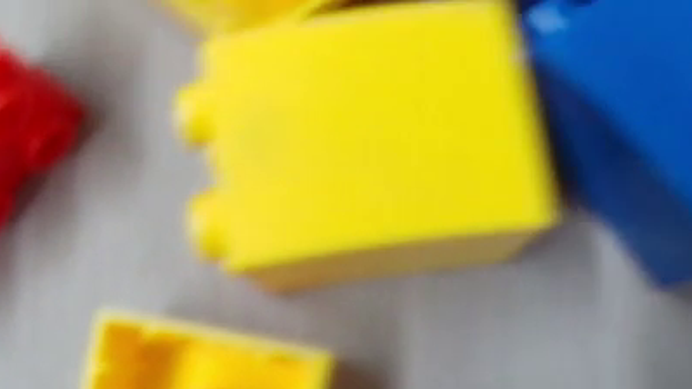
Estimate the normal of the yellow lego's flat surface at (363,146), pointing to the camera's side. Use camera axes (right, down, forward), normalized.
[-0.05, -0.25, -0.97]

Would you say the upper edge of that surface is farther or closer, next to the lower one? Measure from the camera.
farther

